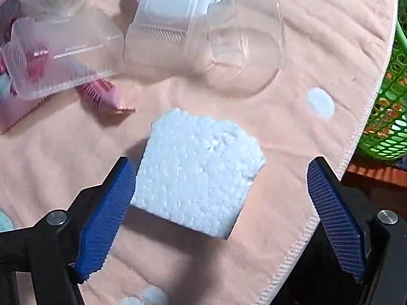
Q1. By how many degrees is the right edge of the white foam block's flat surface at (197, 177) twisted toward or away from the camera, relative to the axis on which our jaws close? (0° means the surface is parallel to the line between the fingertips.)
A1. 2° away

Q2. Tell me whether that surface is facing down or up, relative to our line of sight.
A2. up

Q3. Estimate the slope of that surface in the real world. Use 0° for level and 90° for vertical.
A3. 5°

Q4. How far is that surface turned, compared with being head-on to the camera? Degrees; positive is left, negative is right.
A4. 2

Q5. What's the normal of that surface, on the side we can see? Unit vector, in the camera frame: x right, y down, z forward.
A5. [-0.01, -0.24, -0.97]

